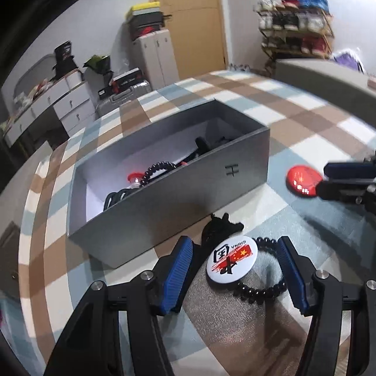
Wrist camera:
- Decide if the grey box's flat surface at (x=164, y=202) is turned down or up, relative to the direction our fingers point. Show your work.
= Normal (right, down, forward): (0.39, 0.59, -0.71)
Fingers: (0.24, -0.22, 0.95)
Result: Down.
